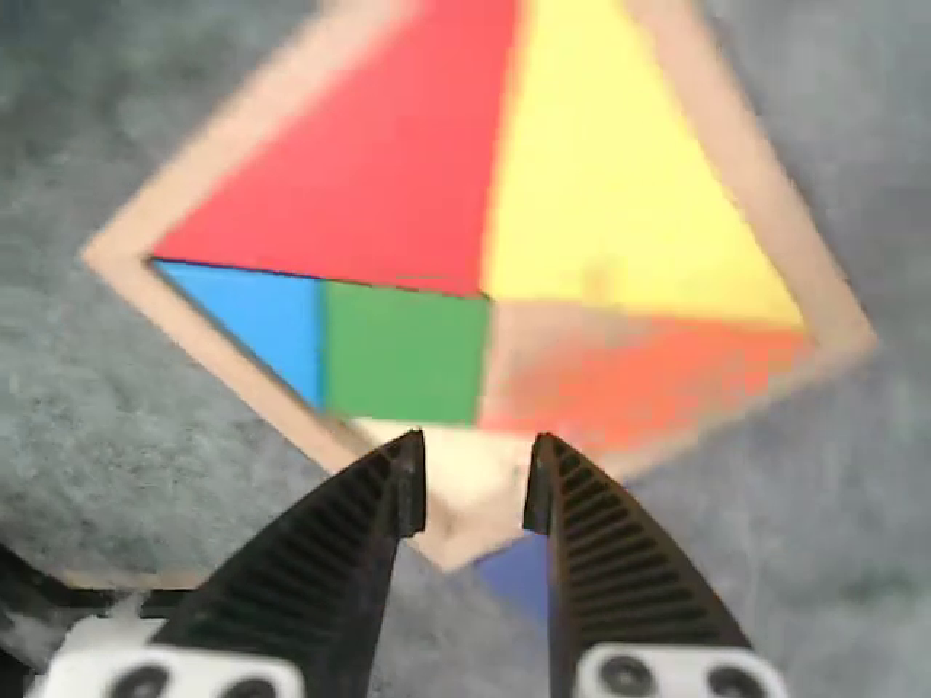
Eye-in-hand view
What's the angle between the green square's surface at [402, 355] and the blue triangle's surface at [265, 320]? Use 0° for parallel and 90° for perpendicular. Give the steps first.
Normal (right, down, forward): (-0.05, 0.52, -0.85)
Other normal: (-0.02, 0.53, -0.85)
Result: 2 deg.
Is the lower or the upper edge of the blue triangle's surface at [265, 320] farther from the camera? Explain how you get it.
Normal (right, down, forward): (-0.02, 0.53, -0.85)
Result: Lower.
